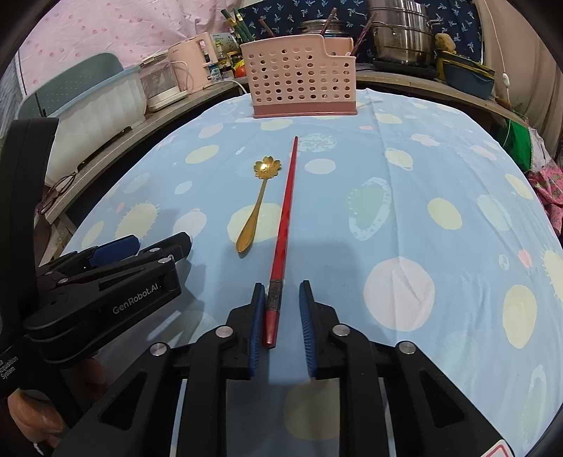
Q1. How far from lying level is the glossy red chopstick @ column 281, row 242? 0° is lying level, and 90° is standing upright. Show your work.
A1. Ends: lower column 267, row 349; upper column 296, row 136
Axis, upper to lower (right, down, forward): (-0.11, 0.73, -0.67)
Up: (-0.16, -0.67, -0.72)
Result: 1°

